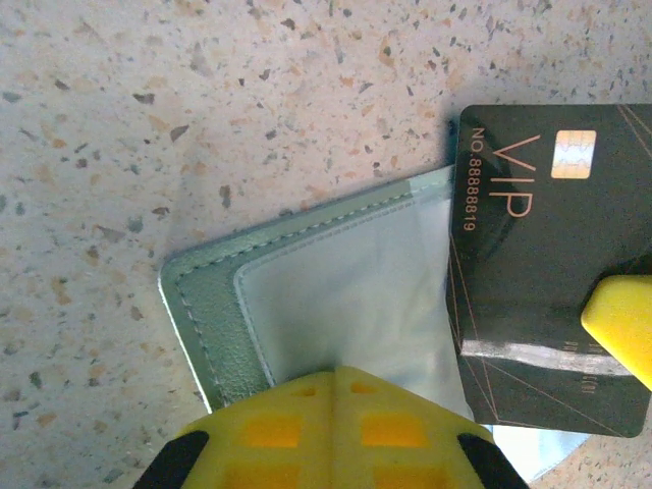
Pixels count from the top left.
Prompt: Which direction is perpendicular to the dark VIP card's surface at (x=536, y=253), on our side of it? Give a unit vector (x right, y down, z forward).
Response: [-0.17, 0.24, -0.96]

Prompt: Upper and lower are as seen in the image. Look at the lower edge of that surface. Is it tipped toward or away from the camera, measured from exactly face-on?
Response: Away

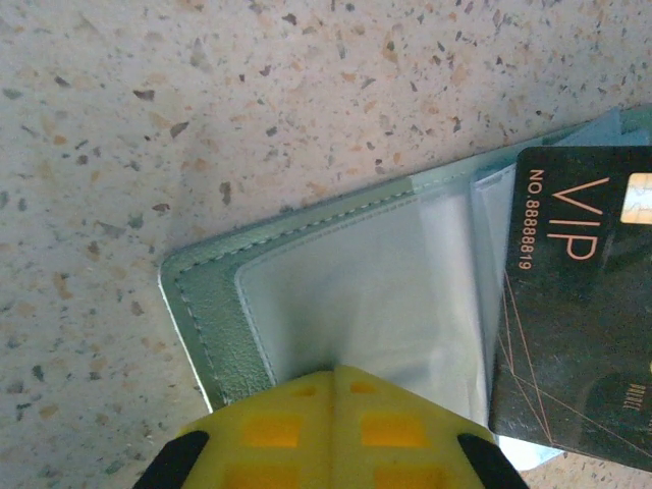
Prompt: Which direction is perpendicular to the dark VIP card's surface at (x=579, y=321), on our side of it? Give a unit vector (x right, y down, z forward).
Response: [-0.47, 0.28, -0.83]

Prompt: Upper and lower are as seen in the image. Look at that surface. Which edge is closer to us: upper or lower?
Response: Upper

